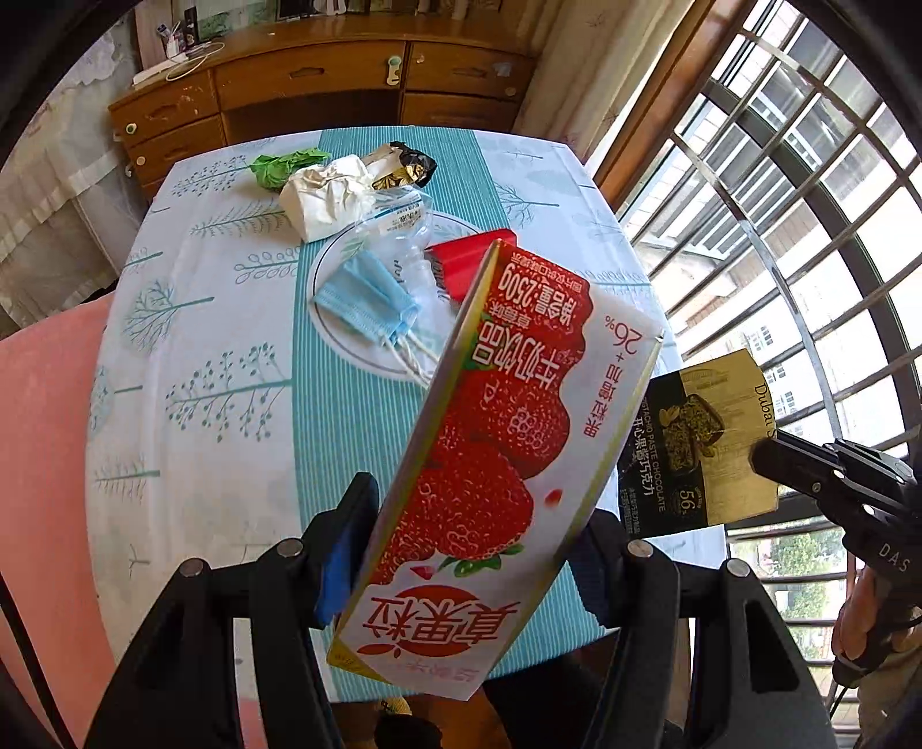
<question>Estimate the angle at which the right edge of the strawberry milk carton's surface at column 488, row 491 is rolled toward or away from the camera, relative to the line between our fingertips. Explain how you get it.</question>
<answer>Normal (right, down, forward): [0.06, 0.01, -1.00]
Line between the fingertips: [1.00, 0.01, 0.02]
Result: 2 degrees away from the camera</answer>
